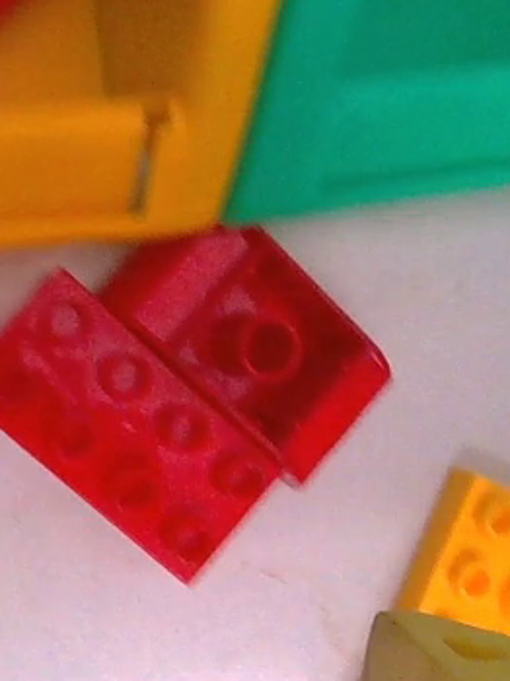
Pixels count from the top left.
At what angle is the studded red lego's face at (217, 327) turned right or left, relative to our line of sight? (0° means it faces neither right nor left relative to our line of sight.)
Right by 18°
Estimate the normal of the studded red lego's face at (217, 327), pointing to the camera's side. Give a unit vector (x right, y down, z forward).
x=0.36, y=0.05, z=-0.93
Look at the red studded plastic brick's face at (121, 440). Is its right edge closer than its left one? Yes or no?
No
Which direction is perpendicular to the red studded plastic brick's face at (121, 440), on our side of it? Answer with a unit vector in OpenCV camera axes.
x=0.33, y=0.08, z=-0.94
